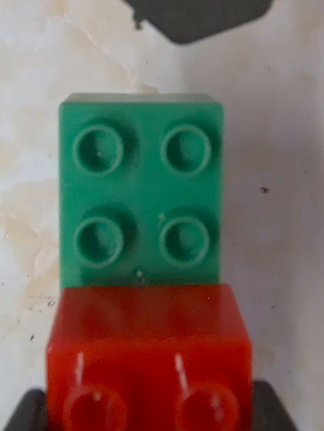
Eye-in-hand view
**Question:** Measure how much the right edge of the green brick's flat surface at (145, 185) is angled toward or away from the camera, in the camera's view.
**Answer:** away by 4°

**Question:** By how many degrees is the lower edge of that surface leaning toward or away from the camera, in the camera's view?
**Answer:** away by 7°

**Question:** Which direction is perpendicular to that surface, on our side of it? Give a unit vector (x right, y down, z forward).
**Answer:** (0.09, 0.17, -0.98)

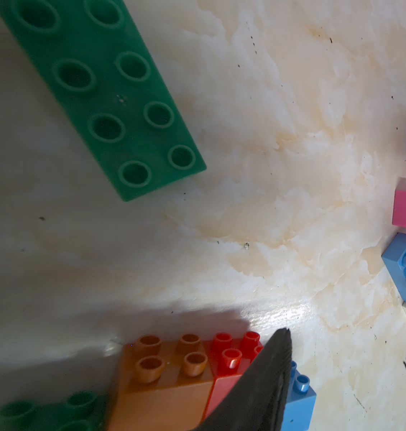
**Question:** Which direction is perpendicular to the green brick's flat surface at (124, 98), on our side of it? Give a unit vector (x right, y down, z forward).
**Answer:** (0.18, 0.12, -0.98)

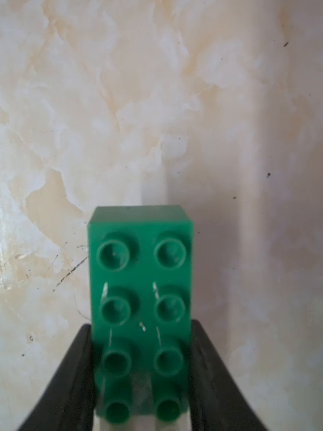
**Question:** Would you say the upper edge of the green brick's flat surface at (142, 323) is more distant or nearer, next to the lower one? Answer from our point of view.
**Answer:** nearer

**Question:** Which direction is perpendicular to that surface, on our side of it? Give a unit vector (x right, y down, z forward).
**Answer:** (0.12, 0.19, -0.97)

